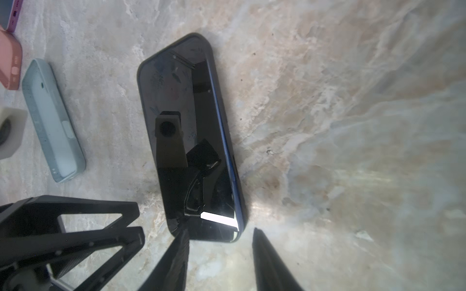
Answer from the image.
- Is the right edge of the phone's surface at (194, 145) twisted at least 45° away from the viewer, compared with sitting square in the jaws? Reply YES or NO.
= NO
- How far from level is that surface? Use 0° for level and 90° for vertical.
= 1°
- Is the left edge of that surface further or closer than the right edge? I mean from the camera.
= Further
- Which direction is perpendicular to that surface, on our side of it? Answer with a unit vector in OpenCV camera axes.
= [-0.30, 0.14, -0.94]
